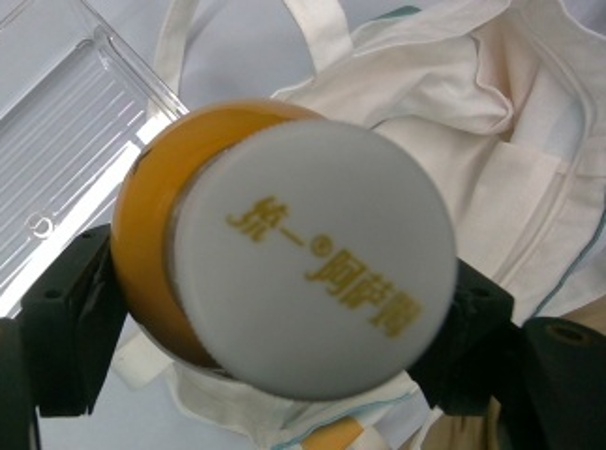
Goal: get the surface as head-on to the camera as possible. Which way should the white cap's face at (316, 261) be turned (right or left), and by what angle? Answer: Turn it left by 17 deg
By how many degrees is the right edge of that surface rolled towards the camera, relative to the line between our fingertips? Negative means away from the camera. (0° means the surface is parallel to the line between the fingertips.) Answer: -2
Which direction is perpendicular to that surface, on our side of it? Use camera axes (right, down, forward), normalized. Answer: [0.26, -0.02, -0.96]
